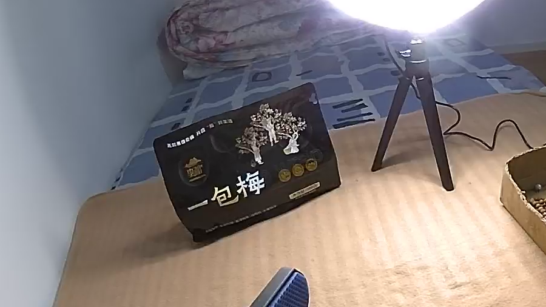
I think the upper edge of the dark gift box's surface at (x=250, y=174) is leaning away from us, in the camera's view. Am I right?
No.
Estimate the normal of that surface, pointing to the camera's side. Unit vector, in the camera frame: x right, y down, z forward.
(0.11, 0.10, -0.99)
